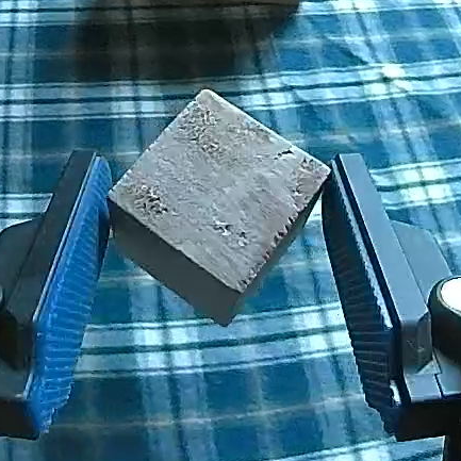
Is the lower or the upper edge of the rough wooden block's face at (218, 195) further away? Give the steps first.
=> Normal (right, down, forward): (0.06, -0.34, -0.94)
Result: the upper edge
